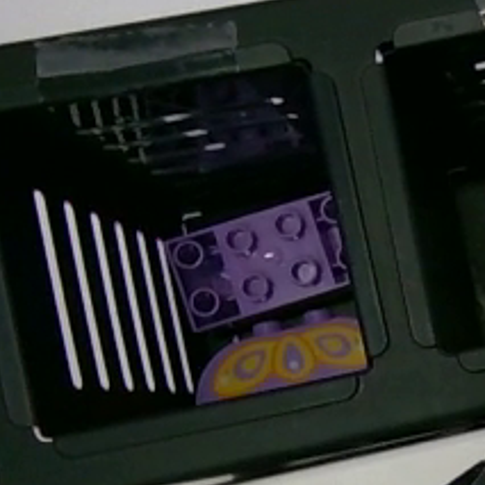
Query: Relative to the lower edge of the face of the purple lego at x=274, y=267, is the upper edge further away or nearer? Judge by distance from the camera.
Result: further away
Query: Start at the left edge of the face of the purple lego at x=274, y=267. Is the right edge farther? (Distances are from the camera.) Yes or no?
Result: no
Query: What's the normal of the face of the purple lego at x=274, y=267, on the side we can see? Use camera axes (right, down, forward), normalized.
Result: [-0.34, -0.17, -0.92]
